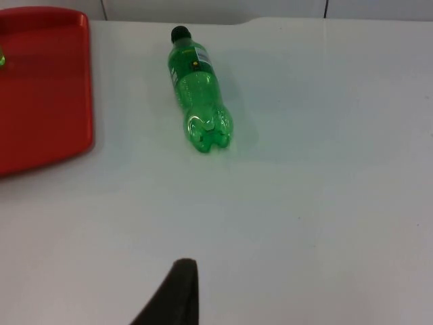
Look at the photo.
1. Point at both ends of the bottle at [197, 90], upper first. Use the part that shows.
[177, 26] and [216, 150]
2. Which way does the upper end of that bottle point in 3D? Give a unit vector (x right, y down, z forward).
x=-0.25, y=-0.78, z=0.57
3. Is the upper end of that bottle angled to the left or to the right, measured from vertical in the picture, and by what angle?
18 deg left
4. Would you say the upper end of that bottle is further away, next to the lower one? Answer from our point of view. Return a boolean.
true
